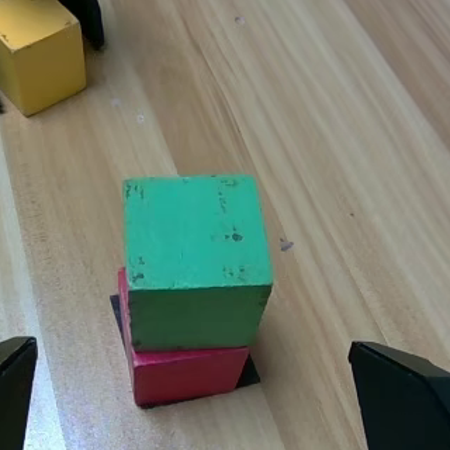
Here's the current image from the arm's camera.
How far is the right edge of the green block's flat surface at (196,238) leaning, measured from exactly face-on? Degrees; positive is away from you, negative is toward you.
5
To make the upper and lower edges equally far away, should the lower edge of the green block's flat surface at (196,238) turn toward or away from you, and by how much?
Turn it 36° away from me
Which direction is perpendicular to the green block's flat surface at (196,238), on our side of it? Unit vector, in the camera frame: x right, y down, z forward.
(0.11, -0.61, -0.78)
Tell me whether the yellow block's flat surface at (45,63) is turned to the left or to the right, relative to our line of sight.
To the right
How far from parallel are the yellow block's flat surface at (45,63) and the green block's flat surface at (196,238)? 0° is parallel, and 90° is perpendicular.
88°
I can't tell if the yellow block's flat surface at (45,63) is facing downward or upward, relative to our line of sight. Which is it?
Downward
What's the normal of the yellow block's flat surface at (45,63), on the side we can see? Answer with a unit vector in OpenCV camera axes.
(0.64, 0.63, -0.44)
